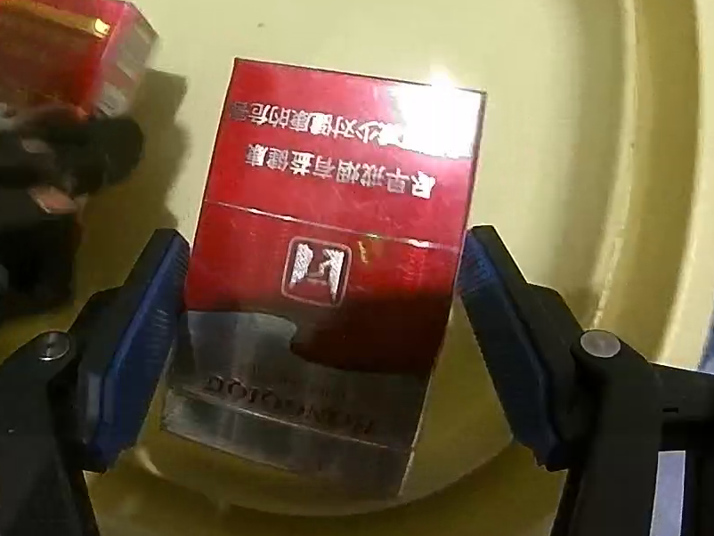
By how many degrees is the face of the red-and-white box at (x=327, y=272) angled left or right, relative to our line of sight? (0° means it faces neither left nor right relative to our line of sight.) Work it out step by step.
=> Normal (right, down, forward): (-0.05, 0.14, -0.99)
Result: left by 6°
